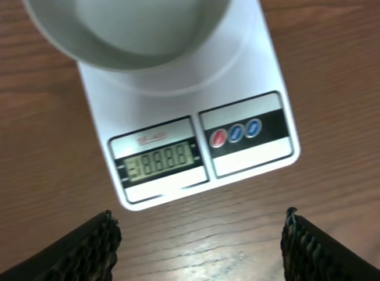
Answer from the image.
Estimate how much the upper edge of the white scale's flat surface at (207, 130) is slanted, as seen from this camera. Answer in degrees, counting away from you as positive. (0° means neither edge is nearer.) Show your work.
Normal (right, down, forward): [0.02, 0.07, -1.00]
Result: -2
